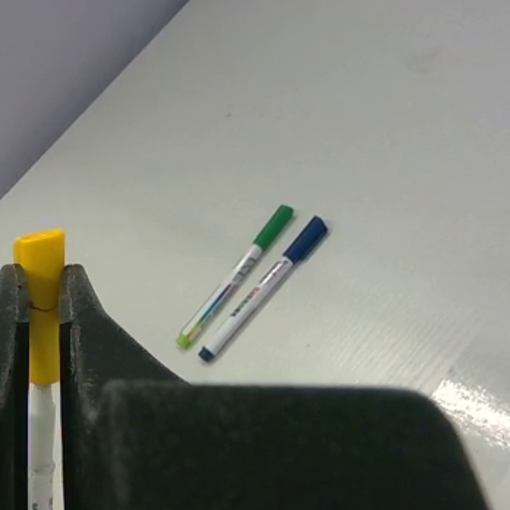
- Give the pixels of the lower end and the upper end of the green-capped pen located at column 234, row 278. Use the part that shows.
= column 178, row 346 and column 290, row 207
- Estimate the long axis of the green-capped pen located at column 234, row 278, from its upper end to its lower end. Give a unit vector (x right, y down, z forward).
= x=-0.57, y=0.75, z=-0.34
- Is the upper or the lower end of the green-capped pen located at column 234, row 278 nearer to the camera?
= Lower
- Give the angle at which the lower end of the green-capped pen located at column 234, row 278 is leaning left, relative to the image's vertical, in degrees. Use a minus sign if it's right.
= 39
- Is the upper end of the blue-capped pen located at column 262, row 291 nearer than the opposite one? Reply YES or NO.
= NO
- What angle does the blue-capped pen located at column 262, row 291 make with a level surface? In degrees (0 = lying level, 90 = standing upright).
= 1 degree
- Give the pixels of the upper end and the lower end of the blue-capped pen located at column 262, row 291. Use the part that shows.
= column 324, row 221 and column 201, row 358
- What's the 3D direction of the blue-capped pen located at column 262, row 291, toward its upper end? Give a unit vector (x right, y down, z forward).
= x=0.62, y=-0.73, z=0.29
